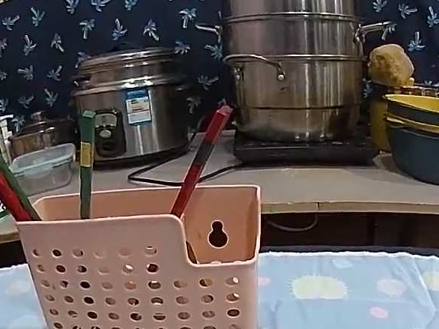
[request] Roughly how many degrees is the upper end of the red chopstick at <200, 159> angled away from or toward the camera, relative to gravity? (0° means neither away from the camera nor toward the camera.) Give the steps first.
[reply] Ends: upper <226, 104>; lower <175, 215>
Axis, lower to upper (right, down, forward): [0.40, -0.84, -0.36]
Up: [-0.07, -0.96, -0.26]
Result: 10° toward.
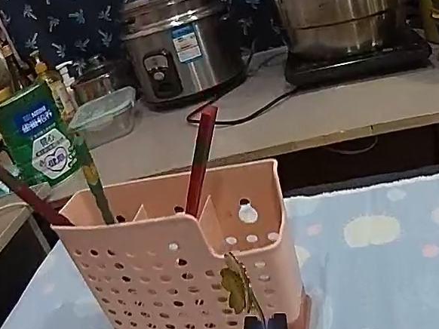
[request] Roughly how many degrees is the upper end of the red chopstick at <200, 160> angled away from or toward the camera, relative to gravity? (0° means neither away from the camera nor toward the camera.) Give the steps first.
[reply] Ends: upper <211, 104>; lower <190, 216>
Axis, lower to upper (right, down, forward): [0.17, -0.82, -0.55]
Up: [-0.30, -0.86, -0.42]
Result: 14° toward.
